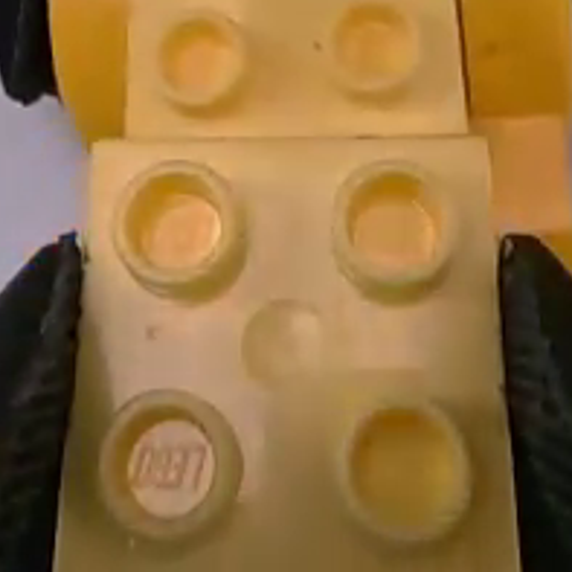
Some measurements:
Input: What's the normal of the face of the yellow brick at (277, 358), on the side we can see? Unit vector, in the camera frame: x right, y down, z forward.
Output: x=-0.07, y=-0.22, z=-0.97
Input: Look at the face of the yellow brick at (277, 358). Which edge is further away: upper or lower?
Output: Upper
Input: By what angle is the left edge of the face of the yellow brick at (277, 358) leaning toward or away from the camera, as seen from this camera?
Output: Away by 5°
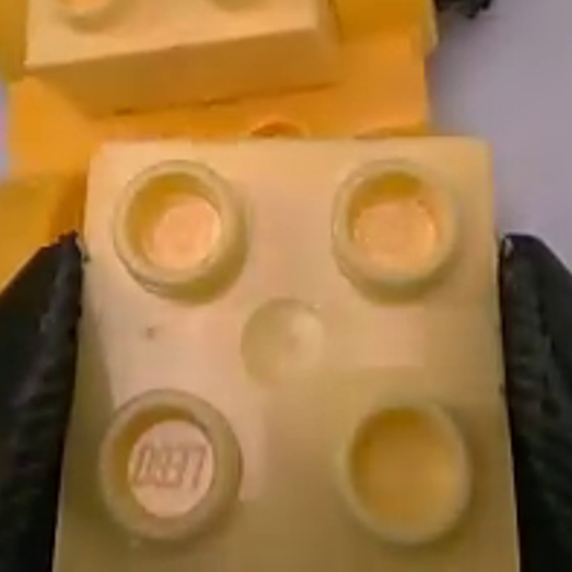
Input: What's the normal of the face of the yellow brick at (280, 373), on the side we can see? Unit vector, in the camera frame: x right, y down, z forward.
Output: x=-0.12, y=-0.13, z=-0.98
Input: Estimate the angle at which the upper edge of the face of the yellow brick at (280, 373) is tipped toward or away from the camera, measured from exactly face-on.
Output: Away by 4°
